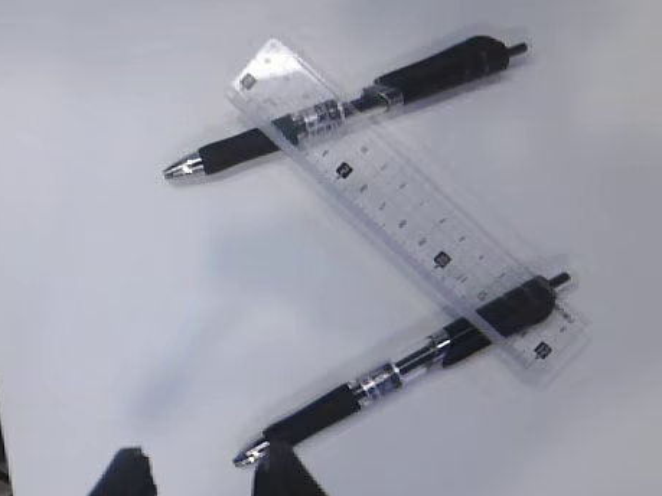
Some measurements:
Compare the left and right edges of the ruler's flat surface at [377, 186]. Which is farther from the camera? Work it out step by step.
Normal (right, down, forward): [0.12, -0.10, -0.99]
Result: Right
